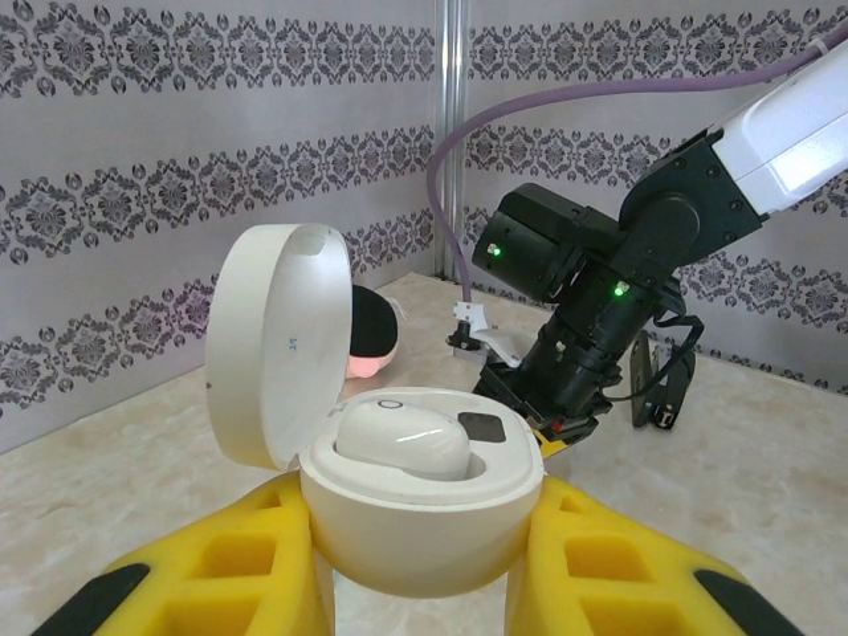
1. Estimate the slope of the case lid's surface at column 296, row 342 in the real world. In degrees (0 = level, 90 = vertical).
87 deg.
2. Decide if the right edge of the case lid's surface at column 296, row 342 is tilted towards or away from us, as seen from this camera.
Away.
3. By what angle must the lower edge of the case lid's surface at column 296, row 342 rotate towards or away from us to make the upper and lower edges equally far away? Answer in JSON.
{"turn": "none", "degrees": 0}
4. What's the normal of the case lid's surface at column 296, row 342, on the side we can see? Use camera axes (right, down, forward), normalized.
x=1.00, y=-0.01, z=-0.10
